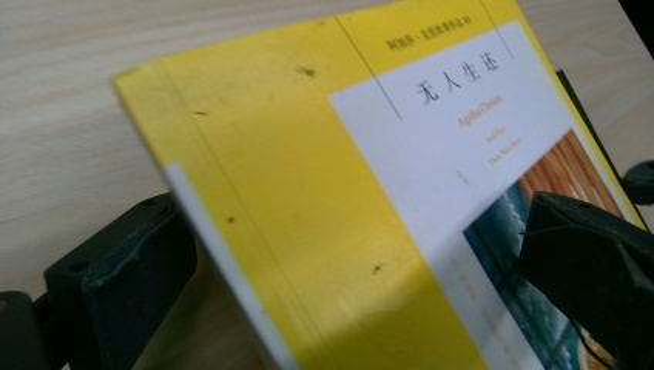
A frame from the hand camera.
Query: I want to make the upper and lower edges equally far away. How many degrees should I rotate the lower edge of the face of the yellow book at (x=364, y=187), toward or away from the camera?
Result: Turn it 16 degrees away from the camera.
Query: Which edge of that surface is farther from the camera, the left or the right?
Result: Right.
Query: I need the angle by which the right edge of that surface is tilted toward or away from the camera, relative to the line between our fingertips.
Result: 25 degrees away.
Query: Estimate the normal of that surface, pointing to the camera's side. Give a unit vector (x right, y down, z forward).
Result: (0.43, -0.24, -0.87)
